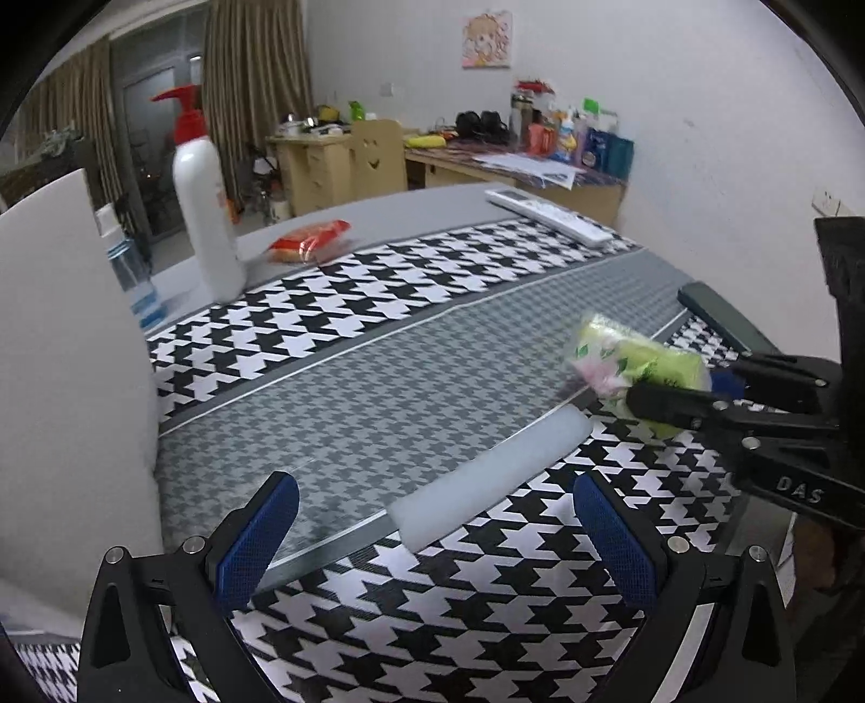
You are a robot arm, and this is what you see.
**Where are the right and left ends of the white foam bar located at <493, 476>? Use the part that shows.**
<584, 412> and <396, 533>

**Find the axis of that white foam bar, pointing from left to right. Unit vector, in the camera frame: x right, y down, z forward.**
[0.84, -0.35, 0.41]

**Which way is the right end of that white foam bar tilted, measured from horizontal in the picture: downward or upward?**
Up.

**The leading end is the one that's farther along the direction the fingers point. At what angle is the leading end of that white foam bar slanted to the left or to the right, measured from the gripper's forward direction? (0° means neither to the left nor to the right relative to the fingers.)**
Right by 61 degrees.

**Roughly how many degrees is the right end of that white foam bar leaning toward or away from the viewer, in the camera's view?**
Away by 26 degrees.

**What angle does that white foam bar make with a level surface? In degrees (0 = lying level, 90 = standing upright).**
0 degrees.

